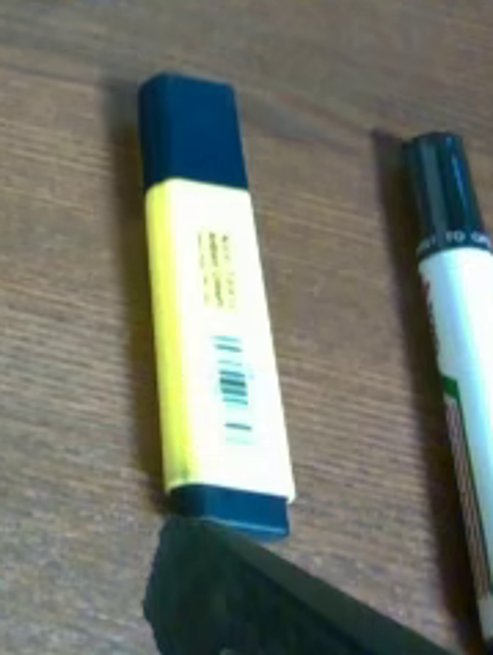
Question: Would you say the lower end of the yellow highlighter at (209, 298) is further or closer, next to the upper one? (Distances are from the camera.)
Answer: Closer

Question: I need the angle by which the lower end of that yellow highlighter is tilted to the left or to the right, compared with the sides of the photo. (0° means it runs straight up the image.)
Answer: 5° right

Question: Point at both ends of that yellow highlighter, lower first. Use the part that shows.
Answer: (230, 536) and (188, 71)

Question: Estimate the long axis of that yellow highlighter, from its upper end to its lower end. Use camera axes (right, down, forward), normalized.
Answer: (0.07, 0.91, -0.40)

